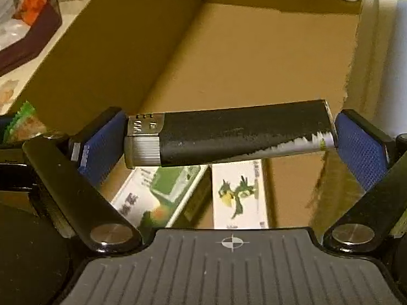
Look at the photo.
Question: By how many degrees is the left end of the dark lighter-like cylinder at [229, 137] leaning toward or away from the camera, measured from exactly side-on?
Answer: toward by 4 deg

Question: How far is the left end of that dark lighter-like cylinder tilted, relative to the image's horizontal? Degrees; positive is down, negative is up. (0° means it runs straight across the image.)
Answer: 6

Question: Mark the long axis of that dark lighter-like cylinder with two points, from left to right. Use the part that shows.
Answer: [123, 145] and [333, 124]

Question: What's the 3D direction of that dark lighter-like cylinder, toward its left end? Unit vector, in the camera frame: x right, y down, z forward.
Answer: (-1.00, 0.10, -0.01)

